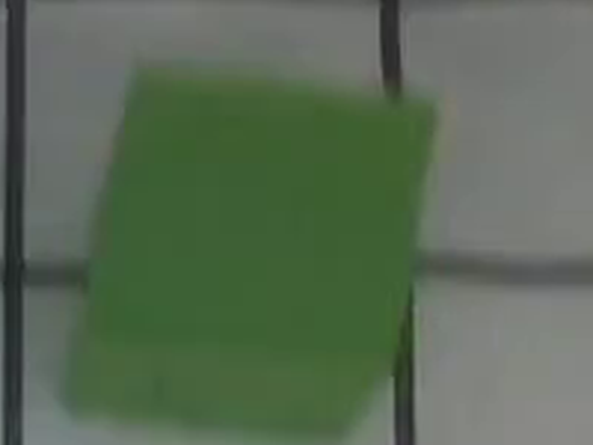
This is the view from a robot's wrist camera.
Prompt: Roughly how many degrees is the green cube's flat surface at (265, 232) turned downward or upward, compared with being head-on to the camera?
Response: upward by 25°

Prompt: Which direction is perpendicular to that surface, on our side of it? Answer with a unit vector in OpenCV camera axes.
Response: x=0.14, y=-0.42, z=-0.90

